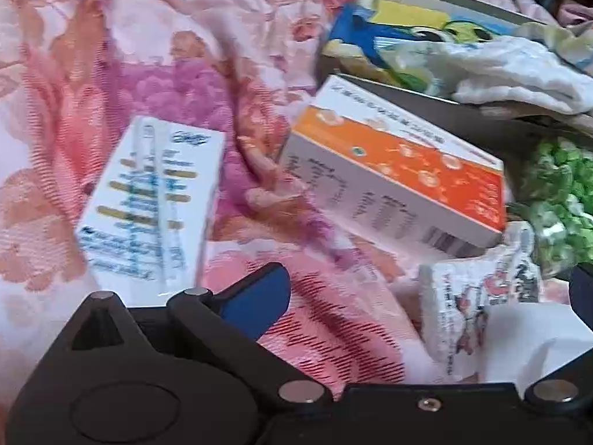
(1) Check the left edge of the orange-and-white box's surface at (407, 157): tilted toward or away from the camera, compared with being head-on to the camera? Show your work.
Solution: Normal (right, down, forward): (0.27, -0.63, -0.73)
Result: Toward
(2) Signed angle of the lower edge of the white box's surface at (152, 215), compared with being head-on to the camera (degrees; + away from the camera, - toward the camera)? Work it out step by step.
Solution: Normal (right, down, forward): (0.21, -0.68, -0.70)
Result: -44
